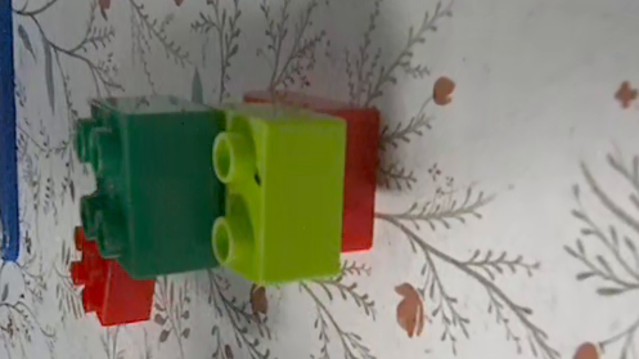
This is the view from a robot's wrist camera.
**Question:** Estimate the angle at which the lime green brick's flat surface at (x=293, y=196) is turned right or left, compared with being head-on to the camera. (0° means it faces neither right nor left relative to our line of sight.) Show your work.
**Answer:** Normal (right, down, forward): x=0.49, y=0.14, z=-0.86
Result: Right by 28 deg.

